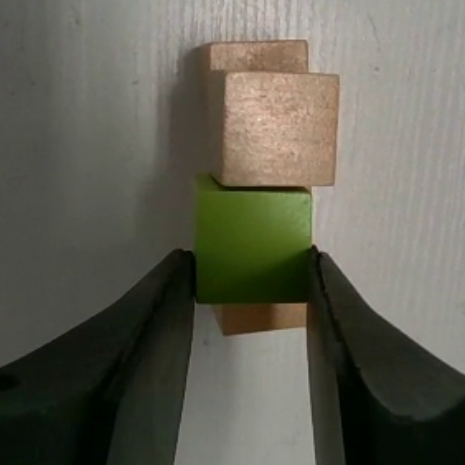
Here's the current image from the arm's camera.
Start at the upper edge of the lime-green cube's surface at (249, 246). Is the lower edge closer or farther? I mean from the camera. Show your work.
Normal (right, down, forward): x=0.05, y=0.20, z=-0.98
Result: farther

